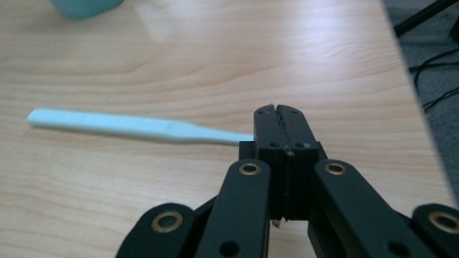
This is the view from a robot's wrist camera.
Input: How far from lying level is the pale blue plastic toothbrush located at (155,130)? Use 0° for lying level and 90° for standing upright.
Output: 1 deg
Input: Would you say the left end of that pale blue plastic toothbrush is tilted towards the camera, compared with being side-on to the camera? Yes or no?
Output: no
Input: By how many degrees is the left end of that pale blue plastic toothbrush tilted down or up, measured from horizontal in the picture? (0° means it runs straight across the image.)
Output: up by 6 deg
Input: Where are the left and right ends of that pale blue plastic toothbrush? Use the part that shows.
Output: (27,115) and (252,141)
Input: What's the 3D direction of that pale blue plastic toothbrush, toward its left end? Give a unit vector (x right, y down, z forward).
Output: (-0.96, -0.10, 0.25)
